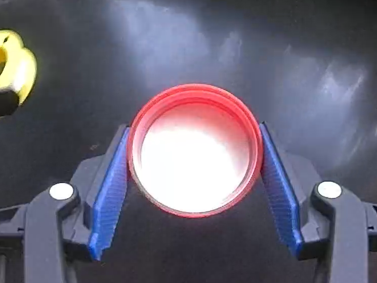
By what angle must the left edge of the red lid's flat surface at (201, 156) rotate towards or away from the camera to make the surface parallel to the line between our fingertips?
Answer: Turn it away from the camera by 1 degree
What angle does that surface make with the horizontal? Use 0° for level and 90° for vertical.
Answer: 5 degrees
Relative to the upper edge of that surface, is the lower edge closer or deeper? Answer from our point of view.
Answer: Closer
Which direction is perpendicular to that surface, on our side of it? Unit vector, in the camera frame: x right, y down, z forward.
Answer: x=-0.01, y=-0.30, z=-0.95
